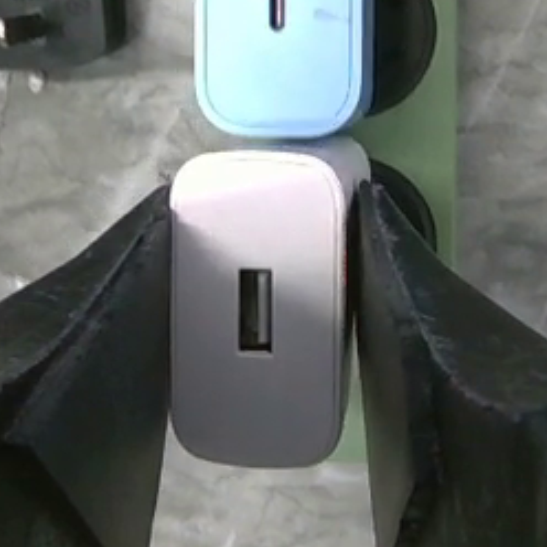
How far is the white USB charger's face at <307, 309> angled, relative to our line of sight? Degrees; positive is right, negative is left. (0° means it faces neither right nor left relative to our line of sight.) -5
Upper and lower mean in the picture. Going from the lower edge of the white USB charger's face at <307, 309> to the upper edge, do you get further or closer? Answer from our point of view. Closer
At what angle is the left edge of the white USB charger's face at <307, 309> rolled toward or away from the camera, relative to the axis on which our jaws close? Away by 5 deg
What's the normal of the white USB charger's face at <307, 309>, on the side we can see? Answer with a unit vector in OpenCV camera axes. x=-0.13, y=0.16, z=-0.98
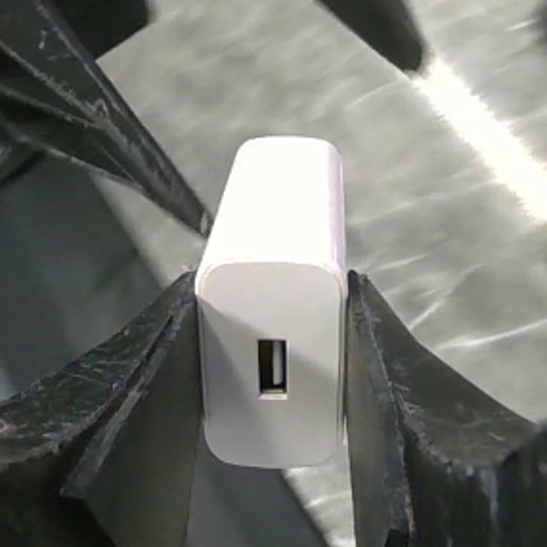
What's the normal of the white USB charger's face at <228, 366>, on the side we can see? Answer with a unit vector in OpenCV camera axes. x=-0.05, y=0.47, z=-0.88
